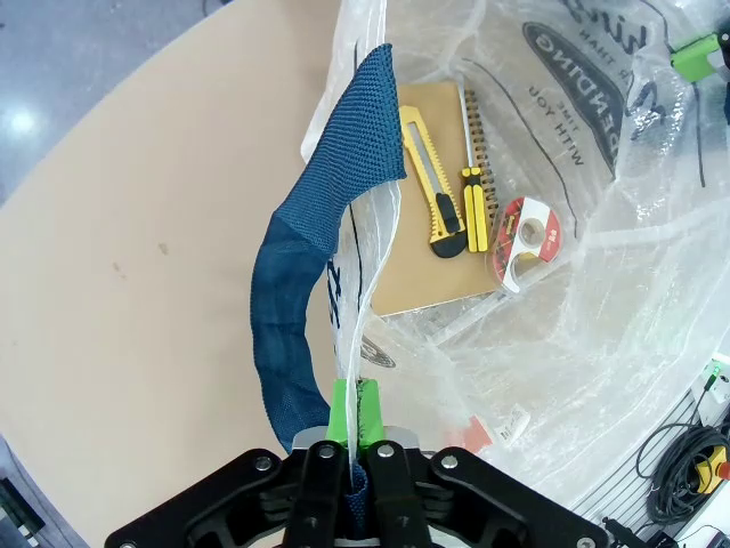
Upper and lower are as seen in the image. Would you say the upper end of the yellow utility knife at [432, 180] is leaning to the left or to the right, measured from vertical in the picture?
to the left
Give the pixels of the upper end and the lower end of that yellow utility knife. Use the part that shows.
[405, 105] and [457, 255]
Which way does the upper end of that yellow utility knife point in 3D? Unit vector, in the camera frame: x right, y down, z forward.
(-0.32, -0.95, -0.06)
